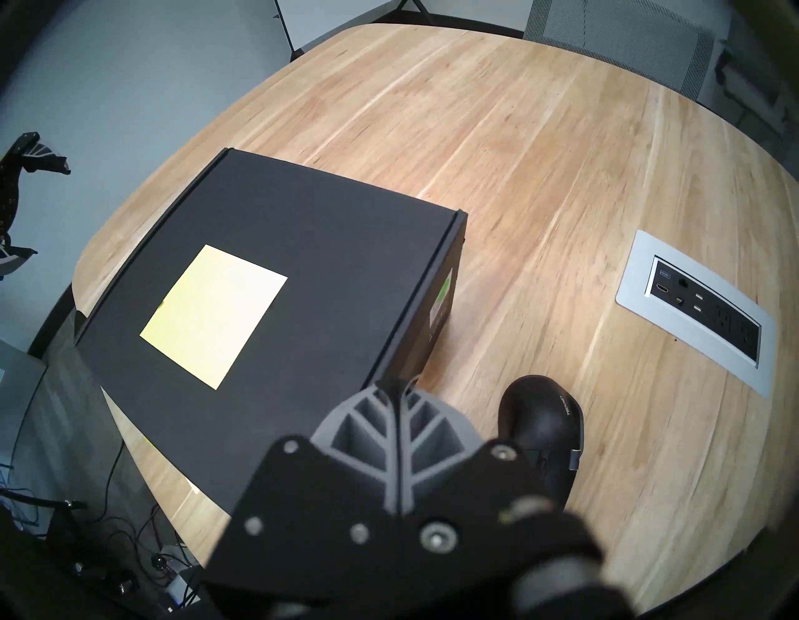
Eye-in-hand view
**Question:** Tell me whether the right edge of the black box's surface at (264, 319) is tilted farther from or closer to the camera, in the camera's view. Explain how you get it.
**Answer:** Normal (right, down, forward): x=-0.09, y=-0.40, z=-0.91
Result: Closer

